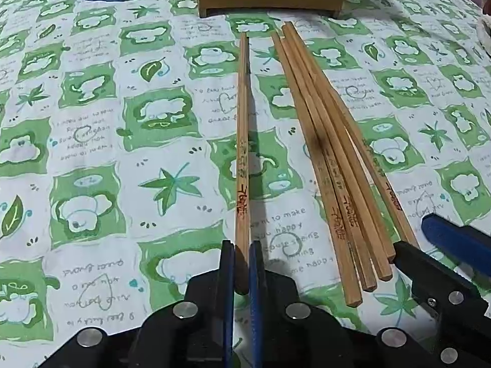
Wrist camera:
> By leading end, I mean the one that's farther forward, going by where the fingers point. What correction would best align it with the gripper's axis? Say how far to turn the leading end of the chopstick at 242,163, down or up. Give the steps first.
Ends: upper 243,32; lower 241,294
Axis, lower to upper (right, down, forward): (0.00, -0.83, 0.56)
Fingers: (-0.02, -0.30, 0.95)
Result: turn it down by 39 deg
